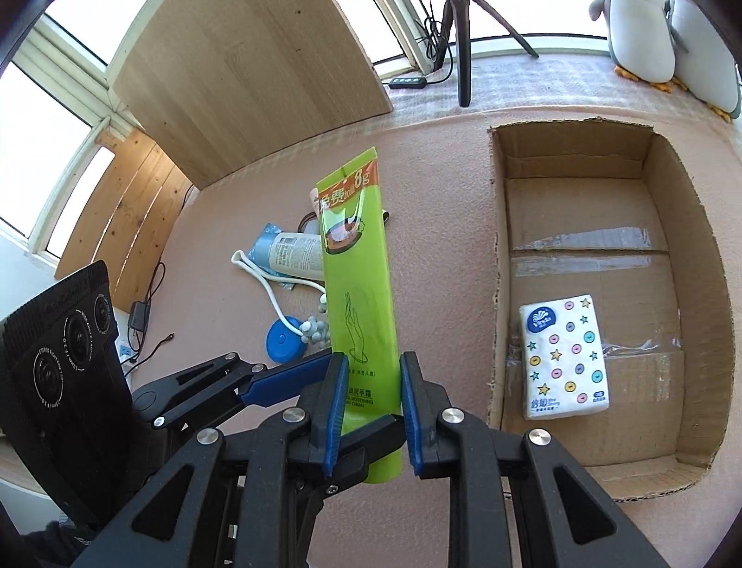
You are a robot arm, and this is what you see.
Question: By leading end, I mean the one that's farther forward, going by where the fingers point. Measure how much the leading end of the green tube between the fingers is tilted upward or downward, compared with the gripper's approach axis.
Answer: Upward by 66°

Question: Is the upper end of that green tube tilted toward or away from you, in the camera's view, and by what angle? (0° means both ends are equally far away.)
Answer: Away from me by 11°

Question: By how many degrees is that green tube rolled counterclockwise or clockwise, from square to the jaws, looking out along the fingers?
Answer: Counterclockwise by 8°

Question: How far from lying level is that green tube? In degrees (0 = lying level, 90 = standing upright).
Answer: 16°

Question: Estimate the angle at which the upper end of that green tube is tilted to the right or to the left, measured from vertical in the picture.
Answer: To the left by 6°

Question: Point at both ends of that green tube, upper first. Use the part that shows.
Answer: (344, 149) and (376, 430)

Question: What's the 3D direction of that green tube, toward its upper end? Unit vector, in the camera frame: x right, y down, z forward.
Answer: [-0.12, -0.98, 0.17]

